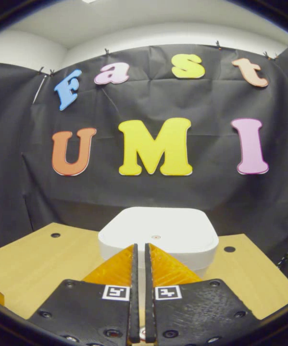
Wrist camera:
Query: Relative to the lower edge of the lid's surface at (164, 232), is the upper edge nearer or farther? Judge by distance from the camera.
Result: Farther.
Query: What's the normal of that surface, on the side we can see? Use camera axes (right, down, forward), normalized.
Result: [0.00, -1.00, -0.09]
